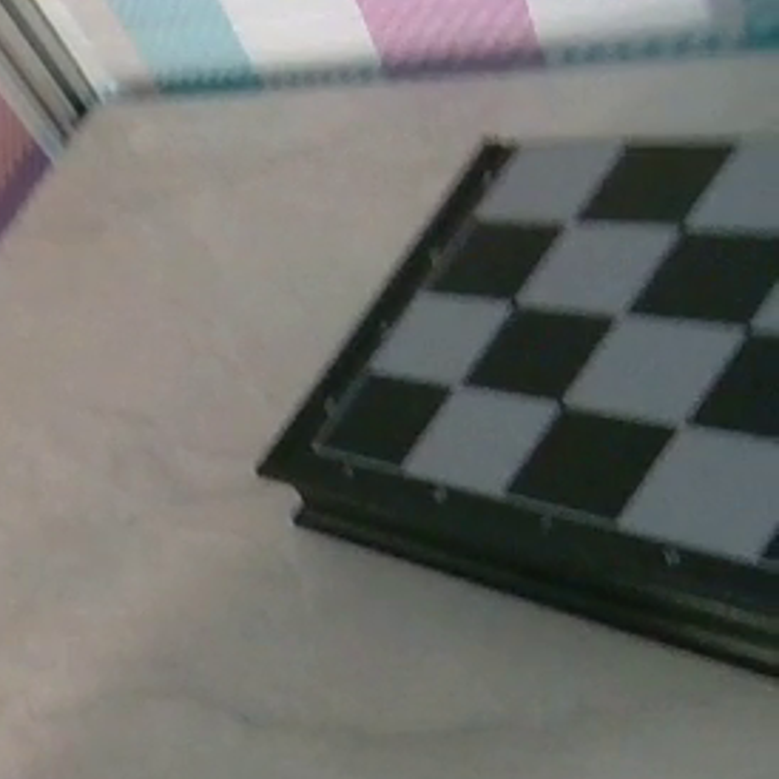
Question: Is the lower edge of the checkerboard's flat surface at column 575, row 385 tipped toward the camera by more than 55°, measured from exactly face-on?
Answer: No

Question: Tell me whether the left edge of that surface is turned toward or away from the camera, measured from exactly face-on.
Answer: Away from the camera

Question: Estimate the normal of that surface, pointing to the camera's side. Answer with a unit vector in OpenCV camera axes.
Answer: [-0.34, -0.60, -0.72]

